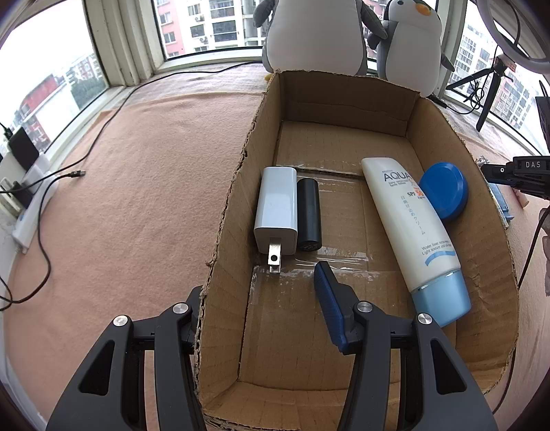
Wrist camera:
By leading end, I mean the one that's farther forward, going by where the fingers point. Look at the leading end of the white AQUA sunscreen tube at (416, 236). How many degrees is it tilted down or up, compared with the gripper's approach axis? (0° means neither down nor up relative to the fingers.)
38 degrees up
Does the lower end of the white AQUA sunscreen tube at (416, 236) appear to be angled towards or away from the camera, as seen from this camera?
towards the camera
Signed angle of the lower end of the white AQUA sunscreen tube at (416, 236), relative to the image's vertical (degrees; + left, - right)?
-21
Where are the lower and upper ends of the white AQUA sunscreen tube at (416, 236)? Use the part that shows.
(441, 327) and (374, 151)
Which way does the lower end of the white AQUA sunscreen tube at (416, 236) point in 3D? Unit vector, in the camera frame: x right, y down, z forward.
x=0.06, y=0.81, z=-0.58
